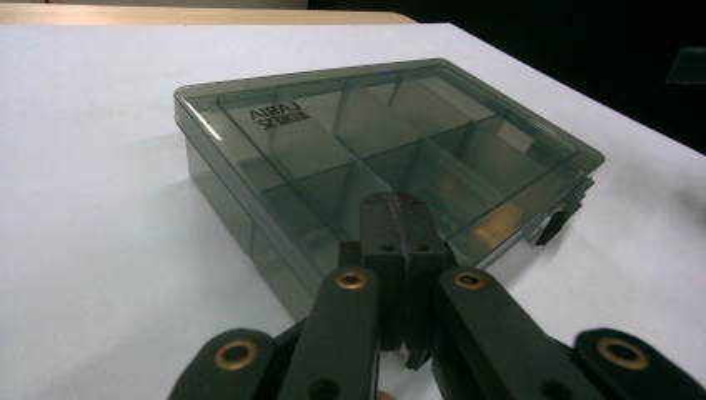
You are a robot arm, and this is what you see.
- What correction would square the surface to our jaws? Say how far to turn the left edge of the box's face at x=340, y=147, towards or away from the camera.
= turn it away from the camera by 13°
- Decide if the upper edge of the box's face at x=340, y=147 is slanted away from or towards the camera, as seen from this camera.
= away
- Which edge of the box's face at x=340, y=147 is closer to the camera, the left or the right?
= left
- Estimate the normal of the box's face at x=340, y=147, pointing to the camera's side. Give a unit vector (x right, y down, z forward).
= [0.23, -0.73, -0.64]
